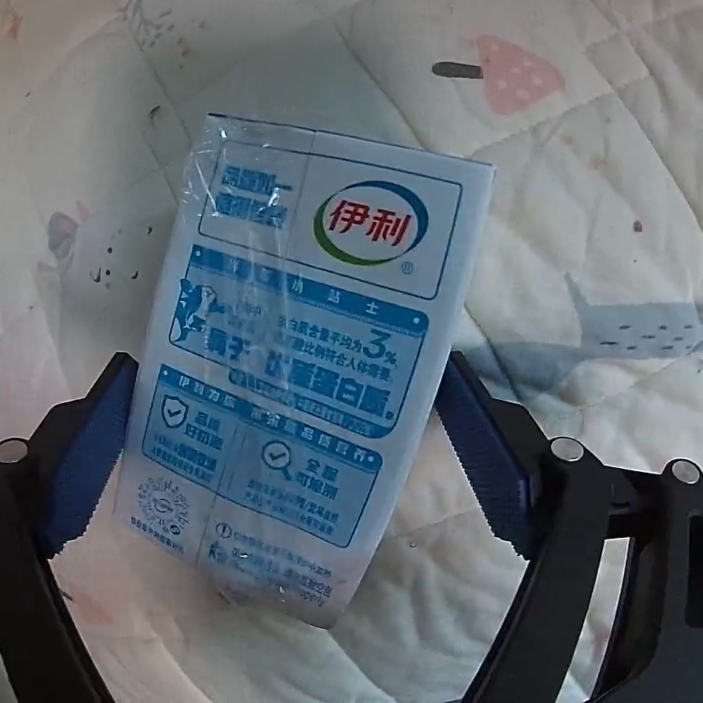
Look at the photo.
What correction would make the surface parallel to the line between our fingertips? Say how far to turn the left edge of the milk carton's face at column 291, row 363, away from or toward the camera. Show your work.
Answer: Normal (right, down, forward): [-0.22, 0.10, -0.97]
Line between the fingertips: [0.99, -0.02, 0.15]
Result: Turn it toward the camera by 21 degrees
